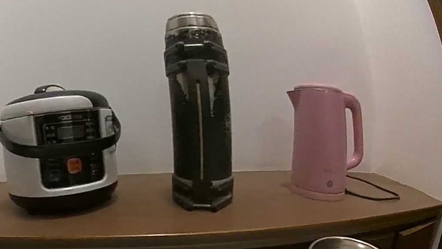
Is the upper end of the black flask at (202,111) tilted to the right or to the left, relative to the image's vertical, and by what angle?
left by 4°

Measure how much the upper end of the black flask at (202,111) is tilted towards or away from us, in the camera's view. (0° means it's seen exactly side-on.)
away by 3°

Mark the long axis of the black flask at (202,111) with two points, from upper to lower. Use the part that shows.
(189,12) and (204,211)

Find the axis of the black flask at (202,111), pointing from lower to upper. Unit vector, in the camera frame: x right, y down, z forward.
(-0.02, -1.00, -0.01)

